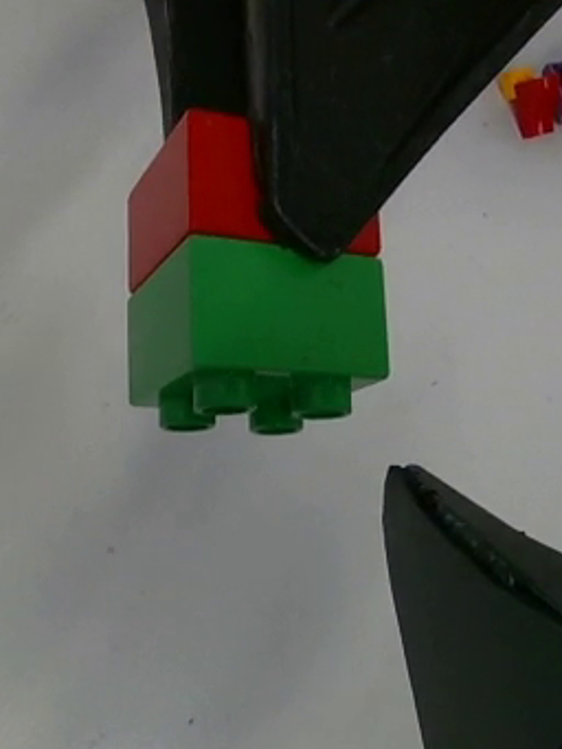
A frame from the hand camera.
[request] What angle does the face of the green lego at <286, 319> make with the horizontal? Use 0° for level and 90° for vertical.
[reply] 6°
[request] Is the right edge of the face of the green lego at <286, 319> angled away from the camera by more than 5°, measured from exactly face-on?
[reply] Yes
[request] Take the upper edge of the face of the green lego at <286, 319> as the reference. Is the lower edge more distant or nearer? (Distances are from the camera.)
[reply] Nearer
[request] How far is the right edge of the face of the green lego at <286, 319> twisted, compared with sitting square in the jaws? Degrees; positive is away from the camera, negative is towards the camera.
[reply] 19
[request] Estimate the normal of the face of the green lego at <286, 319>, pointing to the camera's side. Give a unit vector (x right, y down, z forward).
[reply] [0.39, -0.17, -0.90]
